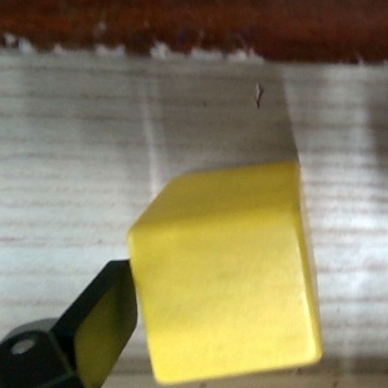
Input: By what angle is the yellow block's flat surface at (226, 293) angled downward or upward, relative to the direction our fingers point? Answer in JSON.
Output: {"direction": "up", "degrees": 3}
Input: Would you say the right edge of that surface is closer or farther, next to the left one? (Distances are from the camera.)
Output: closer
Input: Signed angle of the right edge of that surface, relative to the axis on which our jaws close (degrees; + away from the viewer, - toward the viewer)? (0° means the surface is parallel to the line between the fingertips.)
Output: -1
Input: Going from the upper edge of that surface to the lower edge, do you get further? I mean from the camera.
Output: yes
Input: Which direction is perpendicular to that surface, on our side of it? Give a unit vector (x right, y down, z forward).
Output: [-0.23, 0.27, -0.94]
